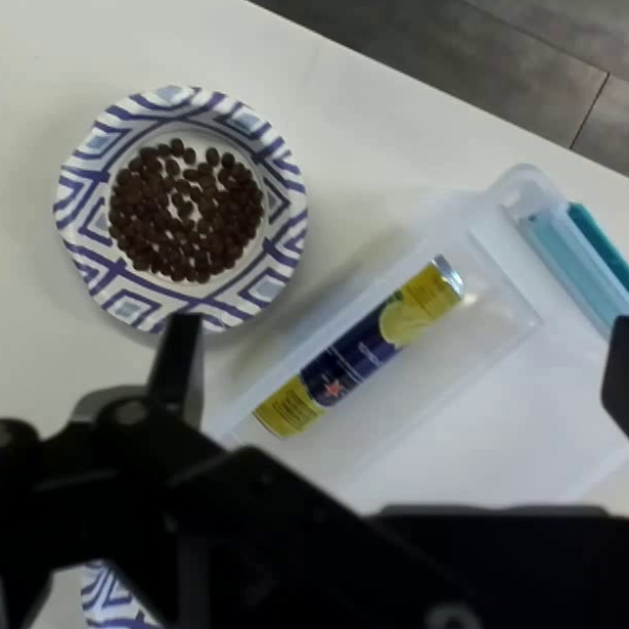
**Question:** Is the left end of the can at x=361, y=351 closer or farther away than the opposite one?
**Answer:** farther away

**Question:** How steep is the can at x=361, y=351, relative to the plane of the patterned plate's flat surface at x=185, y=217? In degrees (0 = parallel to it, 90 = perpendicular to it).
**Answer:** 3°

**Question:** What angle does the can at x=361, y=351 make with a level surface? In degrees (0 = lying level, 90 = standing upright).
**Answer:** 2°

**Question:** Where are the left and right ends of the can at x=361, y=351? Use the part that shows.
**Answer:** x=266, y=431 and x=456, y=271

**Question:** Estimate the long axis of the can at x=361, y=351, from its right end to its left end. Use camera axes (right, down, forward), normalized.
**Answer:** [-0.74, 0.65, 0.15]

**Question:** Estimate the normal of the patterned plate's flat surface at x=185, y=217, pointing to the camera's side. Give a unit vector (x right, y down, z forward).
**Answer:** [0.10, 0.26, -0.96]

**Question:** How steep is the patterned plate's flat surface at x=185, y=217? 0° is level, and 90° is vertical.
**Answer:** 1°

